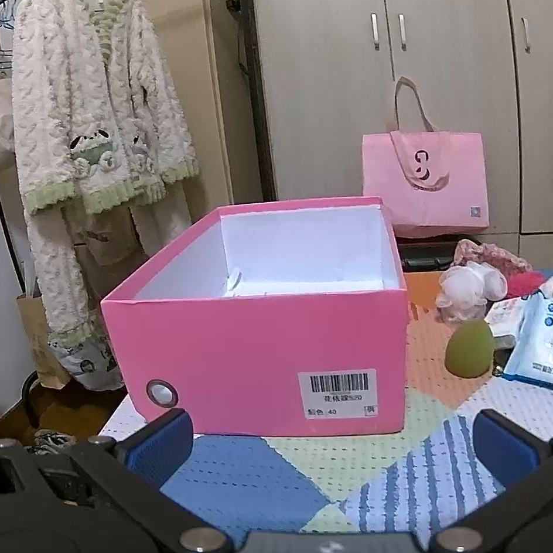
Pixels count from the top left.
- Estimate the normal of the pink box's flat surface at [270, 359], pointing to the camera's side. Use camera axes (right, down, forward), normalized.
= x=-0.18, y=0.35, z=-0.92
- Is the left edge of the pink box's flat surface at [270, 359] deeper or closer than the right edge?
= deeper
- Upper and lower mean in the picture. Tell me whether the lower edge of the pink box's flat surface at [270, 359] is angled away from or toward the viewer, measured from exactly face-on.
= away
